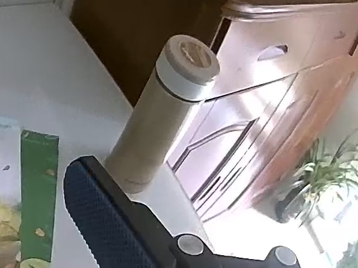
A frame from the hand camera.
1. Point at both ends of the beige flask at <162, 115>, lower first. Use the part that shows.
<117, 186> and <201, 41>
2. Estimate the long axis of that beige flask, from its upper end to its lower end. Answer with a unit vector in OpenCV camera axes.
(-0.45, 0.65, 0.61)
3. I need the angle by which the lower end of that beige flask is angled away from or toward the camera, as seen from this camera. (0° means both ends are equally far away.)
39 degrees away
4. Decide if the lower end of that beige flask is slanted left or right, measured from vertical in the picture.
left
